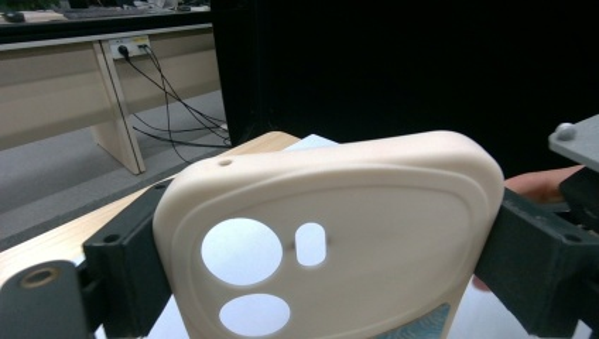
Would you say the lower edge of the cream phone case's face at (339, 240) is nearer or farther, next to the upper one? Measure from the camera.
farther

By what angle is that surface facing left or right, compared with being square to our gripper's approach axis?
5 degrees right

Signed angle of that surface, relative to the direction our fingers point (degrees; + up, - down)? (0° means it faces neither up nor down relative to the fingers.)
-7

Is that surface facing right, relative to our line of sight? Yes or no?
yes

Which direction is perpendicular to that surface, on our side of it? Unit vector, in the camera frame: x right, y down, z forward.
[0.10, 0.41, -0.91]

